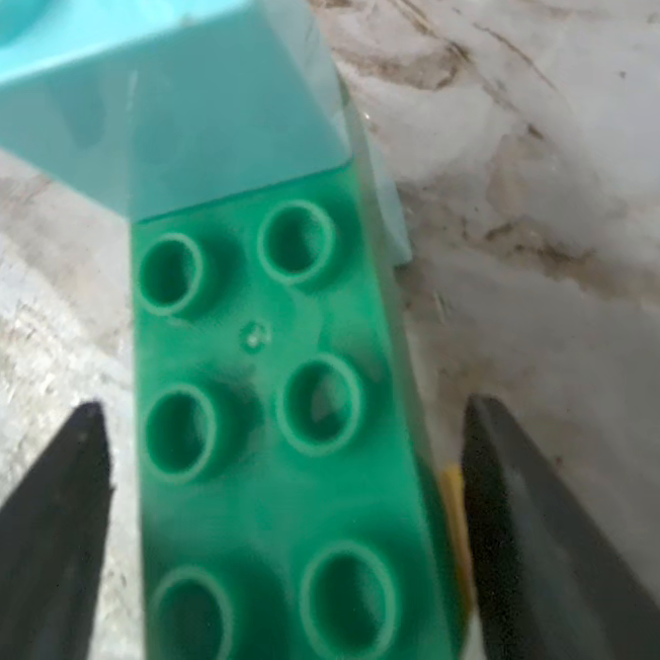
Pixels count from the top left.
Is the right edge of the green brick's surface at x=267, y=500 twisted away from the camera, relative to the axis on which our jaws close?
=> No.
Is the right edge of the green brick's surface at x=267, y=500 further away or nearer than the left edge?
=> Nearer.
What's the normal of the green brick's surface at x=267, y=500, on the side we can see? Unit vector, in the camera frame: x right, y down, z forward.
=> [-0.25, -0.06, -0.97]
